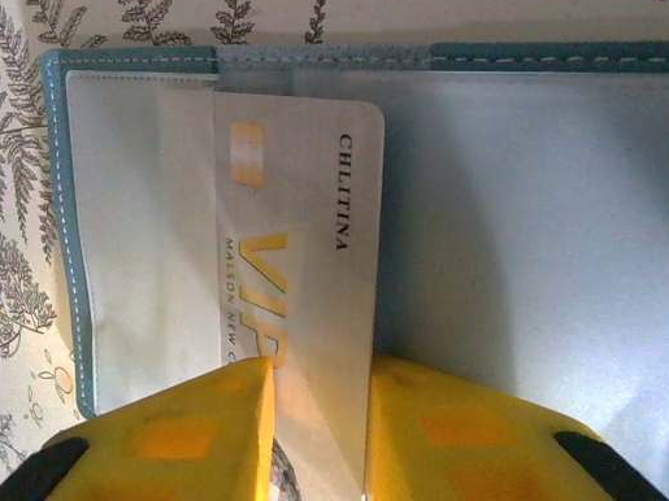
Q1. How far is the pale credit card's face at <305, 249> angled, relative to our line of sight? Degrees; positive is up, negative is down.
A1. -19

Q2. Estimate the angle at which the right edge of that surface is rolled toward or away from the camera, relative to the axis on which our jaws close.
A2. toward the camera by 36 deg

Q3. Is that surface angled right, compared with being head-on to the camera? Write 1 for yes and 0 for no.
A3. 0

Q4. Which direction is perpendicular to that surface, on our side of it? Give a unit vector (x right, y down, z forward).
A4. x=-0.55, y=0.26, z=-0.79

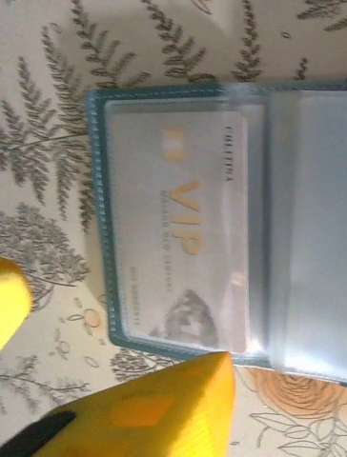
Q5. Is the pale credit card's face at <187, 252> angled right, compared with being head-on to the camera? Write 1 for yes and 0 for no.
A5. 0

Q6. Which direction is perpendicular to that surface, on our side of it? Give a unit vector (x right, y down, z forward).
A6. x=-0.62, y=0.18, z=-0.76

